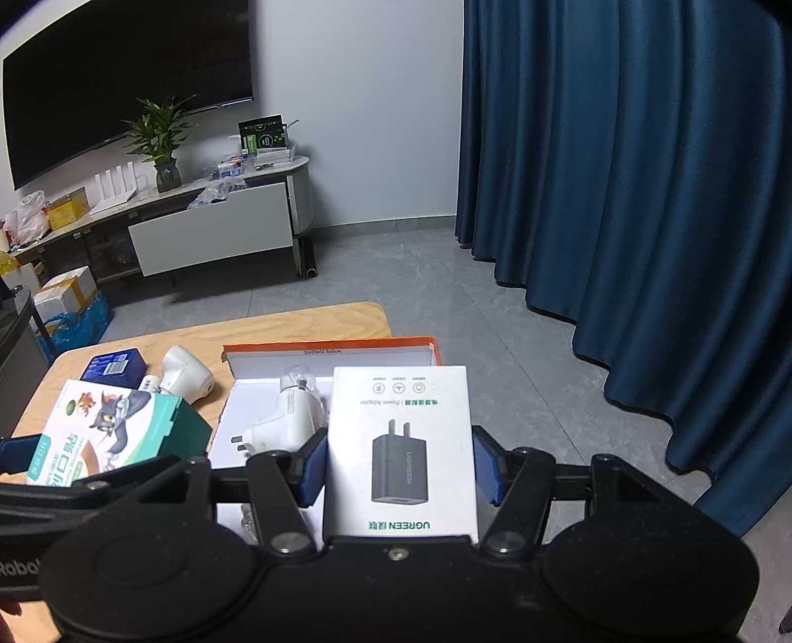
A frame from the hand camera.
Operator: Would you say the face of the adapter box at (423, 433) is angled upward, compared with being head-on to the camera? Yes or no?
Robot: yes
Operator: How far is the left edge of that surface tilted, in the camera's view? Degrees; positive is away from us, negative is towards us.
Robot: -4
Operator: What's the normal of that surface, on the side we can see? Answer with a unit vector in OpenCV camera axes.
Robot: [-0.01, -0.65, -0.76]
